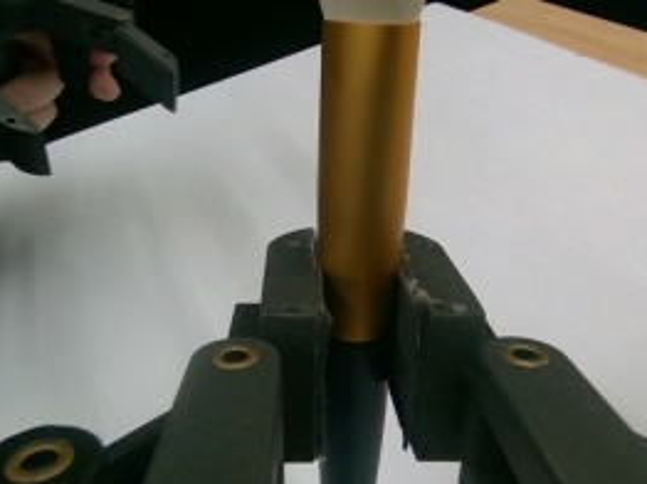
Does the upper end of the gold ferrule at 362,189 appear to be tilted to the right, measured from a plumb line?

yes

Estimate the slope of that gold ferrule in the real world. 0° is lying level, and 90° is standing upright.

65°

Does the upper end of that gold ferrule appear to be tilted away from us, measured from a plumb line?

yes

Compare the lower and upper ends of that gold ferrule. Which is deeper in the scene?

lower

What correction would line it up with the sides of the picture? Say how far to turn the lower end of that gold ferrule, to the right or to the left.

turn it right by 4°

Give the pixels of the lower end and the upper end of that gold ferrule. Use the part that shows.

352,340 and 373,23

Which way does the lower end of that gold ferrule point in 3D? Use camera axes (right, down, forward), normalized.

(-0.04, 0.95, 0.32)

